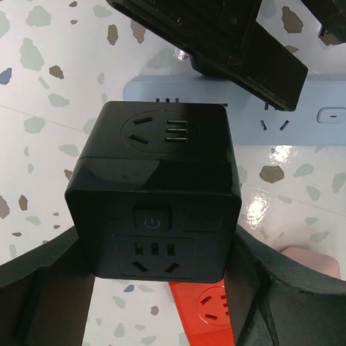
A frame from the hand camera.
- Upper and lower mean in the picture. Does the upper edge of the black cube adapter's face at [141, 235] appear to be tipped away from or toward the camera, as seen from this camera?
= toward
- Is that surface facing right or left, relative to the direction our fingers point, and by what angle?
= 3 degrees left
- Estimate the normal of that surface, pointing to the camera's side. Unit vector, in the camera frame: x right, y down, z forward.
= x=-0.04, y=0.67, z=-0.74
